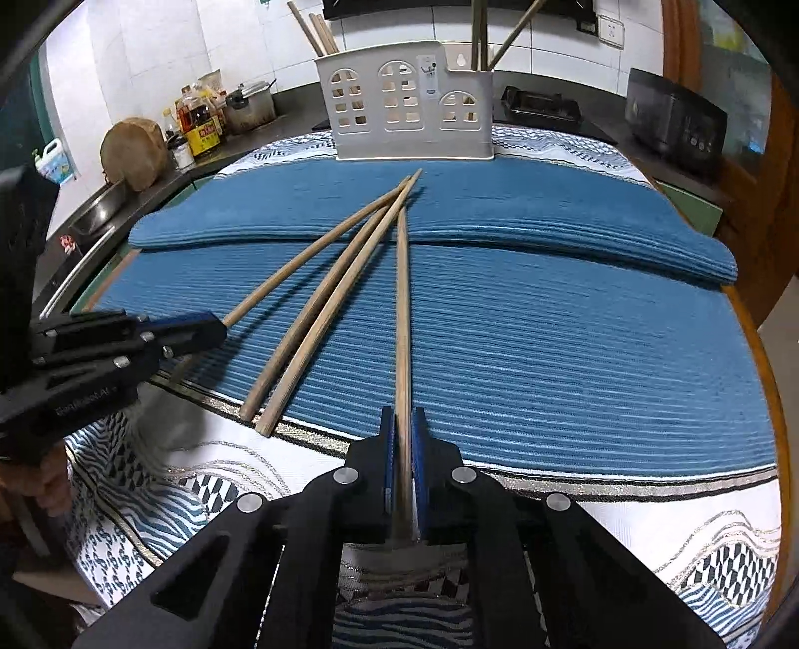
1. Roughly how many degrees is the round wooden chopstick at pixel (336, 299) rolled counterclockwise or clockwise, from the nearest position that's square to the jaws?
28 degrees CW
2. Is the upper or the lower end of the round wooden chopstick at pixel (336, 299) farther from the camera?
upper
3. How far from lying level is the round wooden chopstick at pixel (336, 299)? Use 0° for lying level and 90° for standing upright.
4 degrees
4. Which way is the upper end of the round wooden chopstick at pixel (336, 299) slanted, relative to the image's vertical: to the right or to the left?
right
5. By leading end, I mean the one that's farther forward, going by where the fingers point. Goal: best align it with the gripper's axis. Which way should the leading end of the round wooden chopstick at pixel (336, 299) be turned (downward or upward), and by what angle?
turn it 43 degrees down
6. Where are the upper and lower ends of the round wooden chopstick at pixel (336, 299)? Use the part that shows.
(422, 170) and (262, 434)
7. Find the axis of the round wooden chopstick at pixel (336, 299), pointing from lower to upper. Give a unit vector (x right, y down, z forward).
(0.33, -0.77, 0.54)
